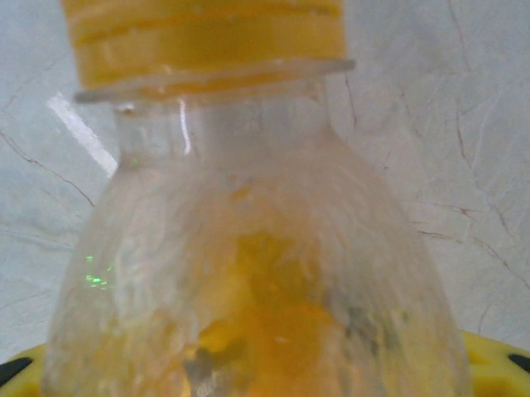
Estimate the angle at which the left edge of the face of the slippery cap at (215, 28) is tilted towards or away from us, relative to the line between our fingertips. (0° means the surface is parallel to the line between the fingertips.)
Towards by 1°.

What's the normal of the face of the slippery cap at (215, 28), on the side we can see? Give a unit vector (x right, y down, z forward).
(0.02, 0.33, -0.94)

